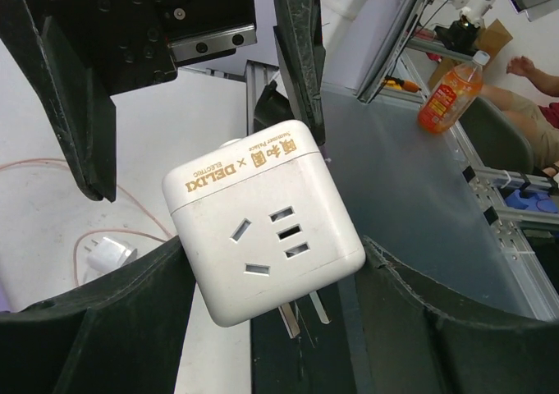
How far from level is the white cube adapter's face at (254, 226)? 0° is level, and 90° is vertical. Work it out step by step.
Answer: Normal (right, down, forward): x=-0.05, y=-0.13, z=-0.99
Up: x=0.26, y=-0.61, z=-0.75
Result: 37°
